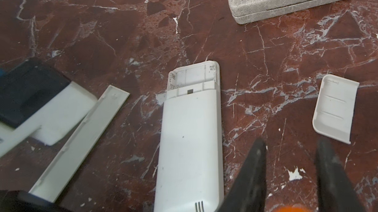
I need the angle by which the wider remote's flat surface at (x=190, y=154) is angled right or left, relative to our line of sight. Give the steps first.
Normal (right, down, forward): x=-0.45, y=-0.26, z=-0.85
Result: left by 26°
